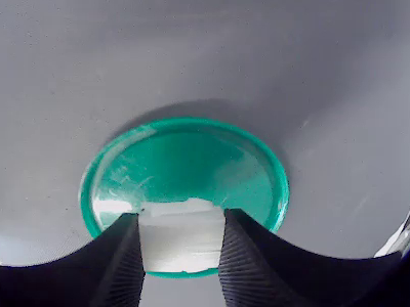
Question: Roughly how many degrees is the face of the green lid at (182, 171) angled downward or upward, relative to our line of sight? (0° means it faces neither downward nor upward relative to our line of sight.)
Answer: 22° down

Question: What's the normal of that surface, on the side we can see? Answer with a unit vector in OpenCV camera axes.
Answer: (0.11, 0.32, -0.94)

